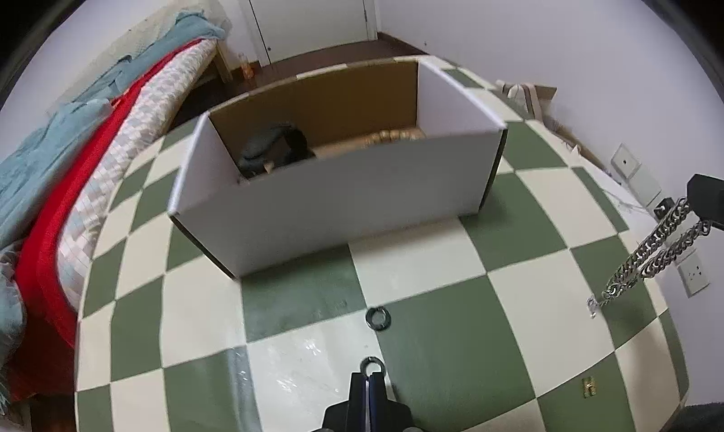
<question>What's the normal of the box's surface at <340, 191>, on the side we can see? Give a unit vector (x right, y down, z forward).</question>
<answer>x=0.25, y=0.73, z=-0.64</answer>
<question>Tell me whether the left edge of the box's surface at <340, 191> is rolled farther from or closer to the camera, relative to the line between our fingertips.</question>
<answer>Closer</answer>
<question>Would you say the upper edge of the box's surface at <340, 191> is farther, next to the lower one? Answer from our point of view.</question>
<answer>No</answer>
